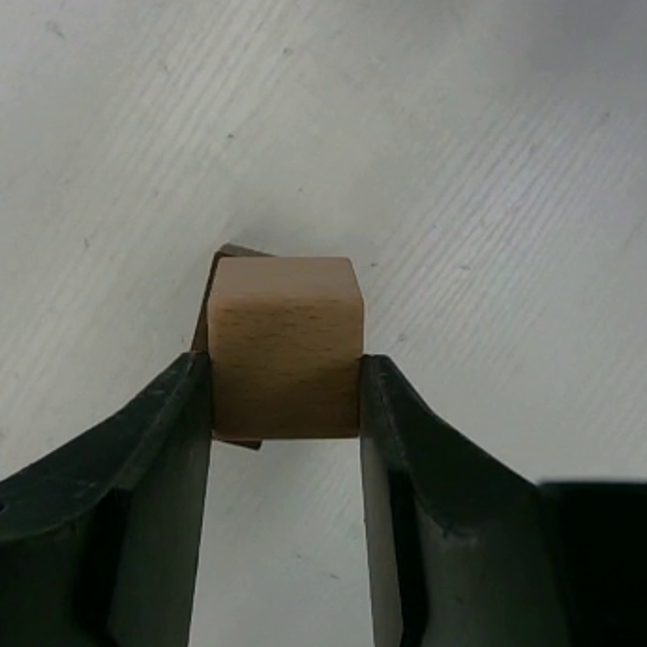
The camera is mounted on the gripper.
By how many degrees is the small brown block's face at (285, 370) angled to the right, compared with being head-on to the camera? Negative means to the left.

2

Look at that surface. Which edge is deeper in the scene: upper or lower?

lower

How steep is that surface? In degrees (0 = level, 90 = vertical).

9°

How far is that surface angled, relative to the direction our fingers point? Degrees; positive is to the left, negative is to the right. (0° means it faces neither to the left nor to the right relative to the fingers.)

-5

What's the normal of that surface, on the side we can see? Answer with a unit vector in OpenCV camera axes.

(0.09, 0.32, -0.94)

